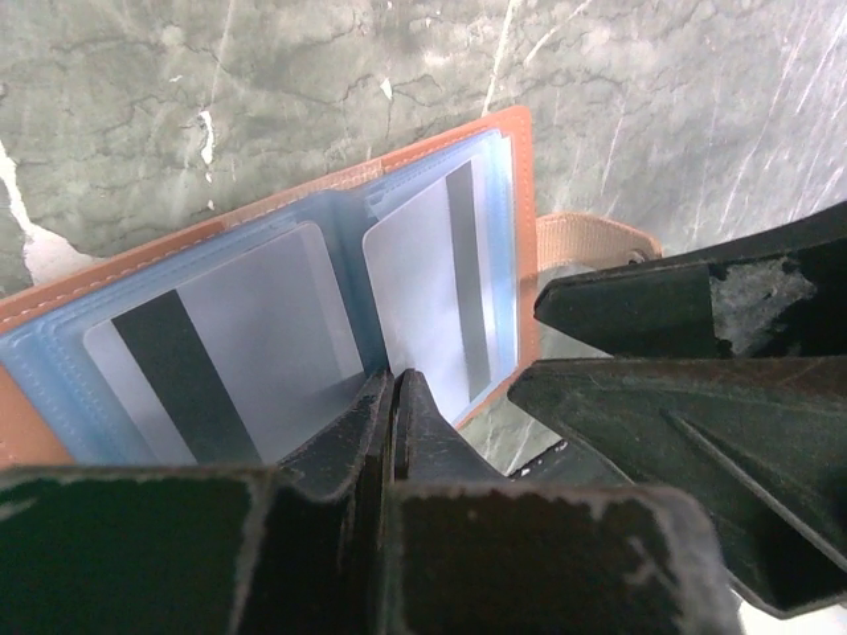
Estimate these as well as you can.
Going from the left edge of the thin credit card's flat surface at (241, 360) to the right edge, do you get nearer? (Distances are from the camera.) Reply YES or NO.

NO

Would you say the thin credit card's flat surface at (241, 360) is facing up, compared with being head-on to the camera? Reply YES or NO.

NO

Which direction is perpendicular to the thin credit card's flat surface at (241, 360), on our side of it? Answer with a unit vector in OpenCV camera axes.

x=0.62, y=0.27, z=-0.74

